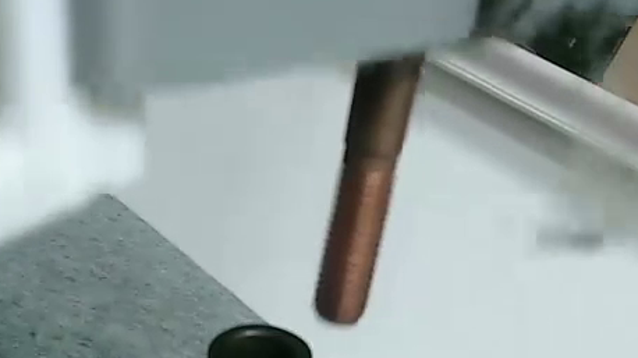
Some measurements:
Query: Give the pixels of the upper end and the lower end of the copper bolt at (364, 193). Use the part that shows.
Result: (394, 53) and (337, 322)
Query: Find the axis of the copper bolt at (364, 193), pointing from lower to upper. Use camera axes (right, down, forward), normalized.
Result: x=0.18, y=-0.98, z=-0.11
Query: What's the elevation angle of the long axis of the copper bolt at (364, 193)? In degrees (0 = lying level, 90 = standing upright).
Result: 71 degrees
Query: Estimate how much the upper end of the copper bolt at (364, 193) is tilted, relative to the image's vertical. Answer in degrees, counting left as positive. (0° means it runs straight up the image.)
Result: -12
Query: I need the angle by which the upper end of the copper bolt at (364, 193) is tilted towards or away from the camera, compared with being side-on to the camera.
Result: 7 degrees towards
